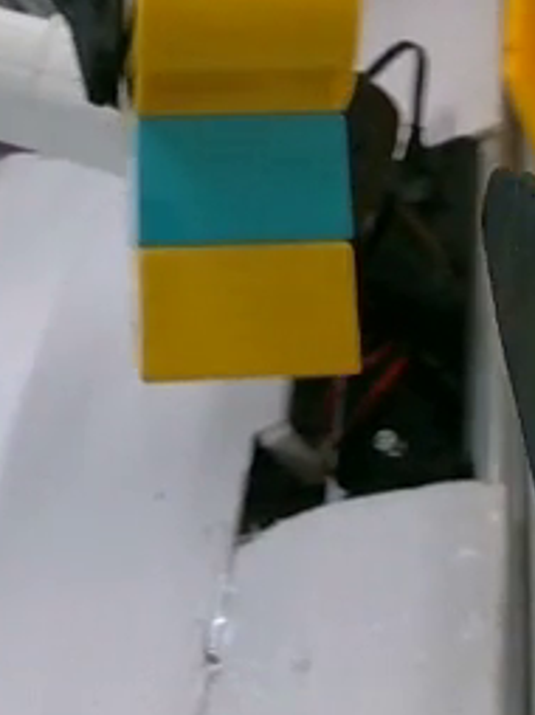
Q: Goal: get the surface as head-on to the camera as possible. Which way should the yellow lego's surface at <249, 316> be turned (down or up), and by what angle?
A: Turn it up by 9°.
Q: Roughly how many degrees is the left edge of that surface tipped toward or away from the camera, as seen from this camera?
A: Toward by 7°.
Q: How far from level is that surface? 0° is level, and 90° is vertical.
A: 65°.
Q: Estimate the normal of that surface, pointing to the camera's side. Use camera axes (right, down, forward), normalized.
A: [0.14, 0.19, -0.97]
